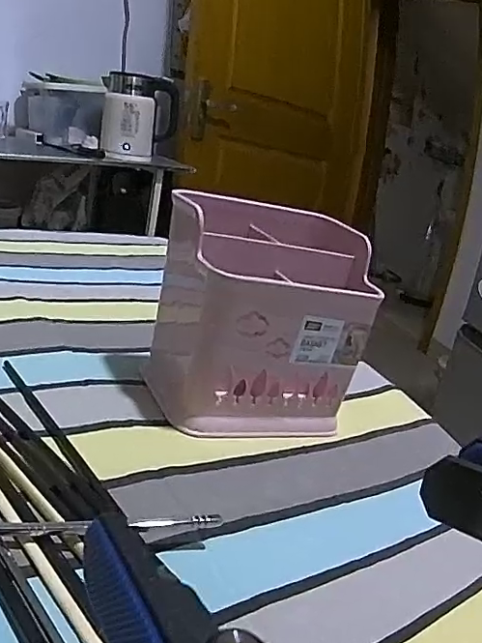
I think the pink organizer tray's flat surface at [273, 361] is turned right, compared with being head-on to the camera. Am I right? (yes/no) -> yes
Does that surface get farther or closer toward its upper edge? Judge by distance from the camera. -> closer
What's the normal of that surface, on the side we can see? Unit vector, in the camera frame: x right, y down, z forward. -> (0.42, 0.44, -0.79)
